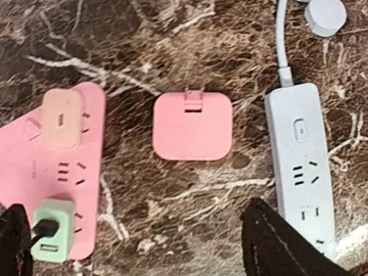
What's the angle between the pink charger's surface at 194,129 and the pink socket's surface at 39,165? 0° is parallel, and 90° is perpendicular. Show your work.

Normal (right, down, forward): (0.03, 0.02, -1.00)
Other normal: (0.22, 0.03, -0.98)
Result: 11 deg

